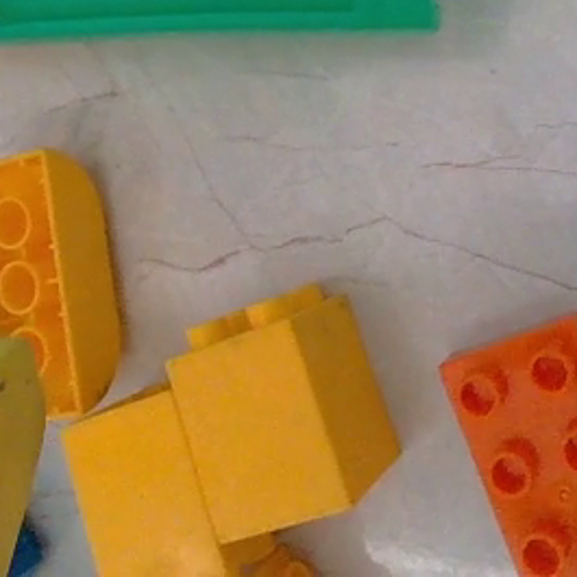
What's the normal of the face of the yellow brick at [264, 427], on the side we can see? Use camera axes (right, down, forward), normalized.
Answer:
(-0.41, 0.15, -0.90)
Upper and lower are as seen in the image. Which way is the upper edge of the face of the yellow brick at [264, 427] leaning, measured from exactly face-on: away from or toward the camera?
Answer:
Toward the camera.
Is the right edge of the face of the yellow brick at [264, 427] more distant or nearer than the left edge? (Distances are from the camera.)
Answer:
Nearer.
